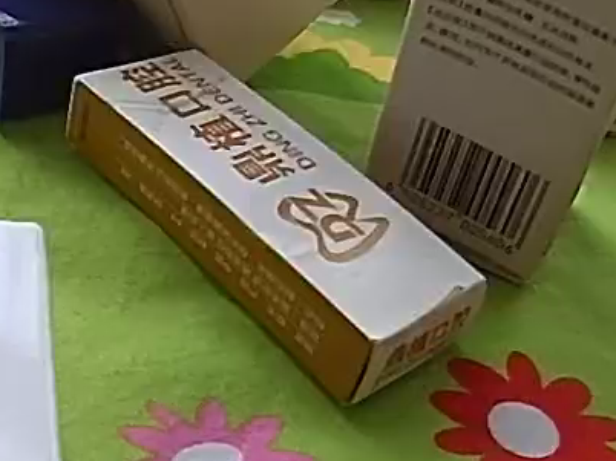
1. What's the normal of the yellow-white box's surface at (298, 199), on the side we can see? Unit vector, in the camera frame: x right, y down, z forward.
(0.23, -0.73, -0.64)
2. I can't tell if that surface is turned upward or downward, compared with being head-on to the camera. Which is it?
up
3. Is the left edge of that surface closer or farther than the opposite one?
closer
